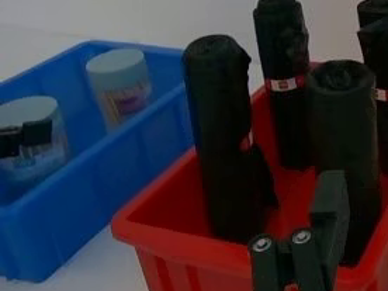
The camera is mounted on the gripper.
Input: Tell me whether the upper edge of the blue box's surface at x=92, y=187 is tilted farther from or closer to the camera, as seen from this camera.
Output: Closer to the camera
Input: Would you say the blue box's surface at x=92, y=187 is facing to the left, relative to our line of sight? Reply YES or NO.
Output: NO
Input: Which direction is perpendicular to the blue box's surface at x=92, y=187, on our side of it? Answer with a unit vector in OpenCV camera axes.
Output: (0.81, 0.23, -0.54)
